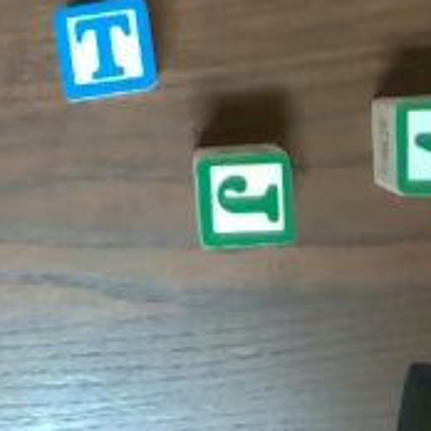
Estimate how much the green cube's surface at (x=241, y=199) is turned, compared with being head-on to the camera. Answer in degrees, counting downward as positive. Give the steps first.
Normal (right, down, forward): [0.05, 0.16, -0.99]
Result: 8
